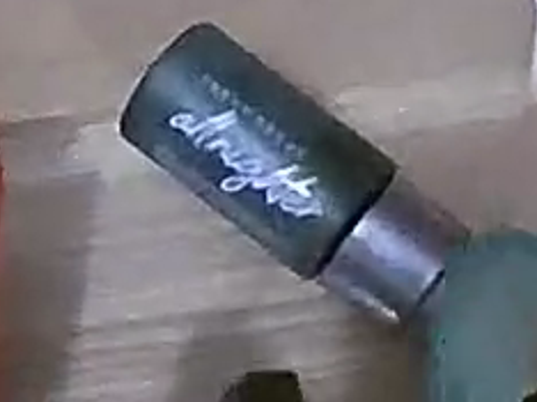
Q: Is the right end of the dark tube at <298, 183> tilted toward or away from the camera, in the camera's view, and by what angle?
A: 2° toward
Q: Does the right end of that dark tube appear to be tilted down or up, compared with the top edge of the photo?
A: down
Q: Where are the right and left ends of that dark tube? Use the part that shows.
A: <446, 303> and <148, 64>
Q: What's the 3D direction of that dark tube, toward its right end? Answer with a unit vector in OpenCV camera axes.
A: (0.78, 0.62, -0.04)
